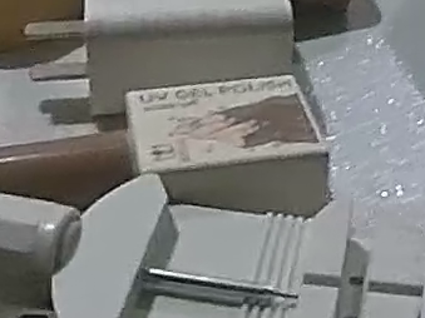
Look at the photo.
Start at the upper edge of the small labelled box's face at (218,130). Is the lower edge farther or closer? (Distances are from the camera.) Closer.
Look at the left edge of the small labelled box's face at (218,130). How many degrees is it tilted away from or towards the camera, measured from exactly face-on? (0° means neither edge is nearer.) 0°.
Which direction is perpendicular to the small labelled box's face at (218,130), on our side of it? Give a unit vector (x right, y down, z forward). x=-0.01, y=-0.79, z=-0.61
